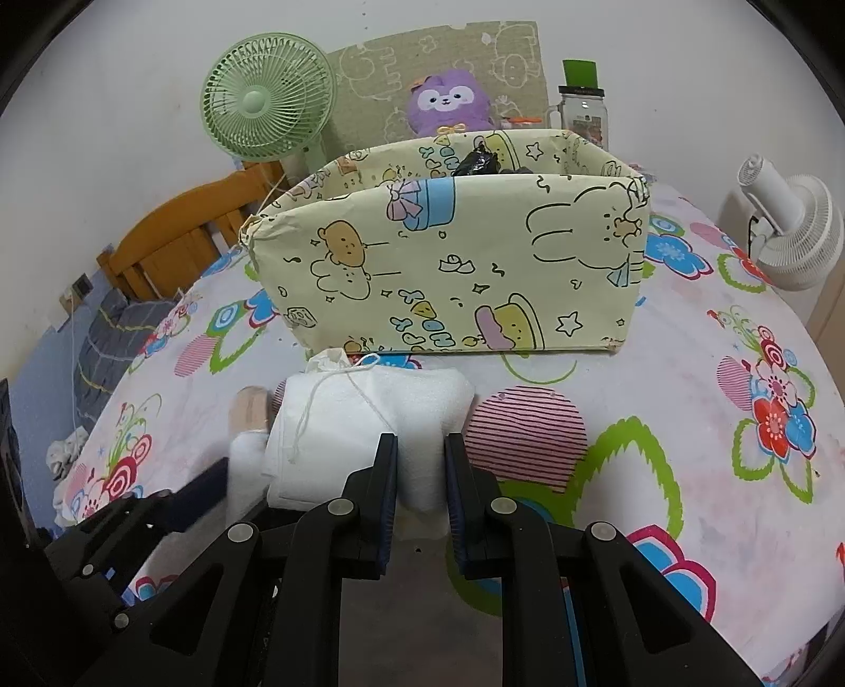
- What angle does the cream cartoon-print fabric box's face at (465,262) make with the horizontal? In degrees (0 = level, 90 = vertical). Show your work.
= Normal (right, down, forward): [-0.15, 0.71, -0.68]
Up: [-0.20, -0.71, -0.68]
Result: 90 degrees.
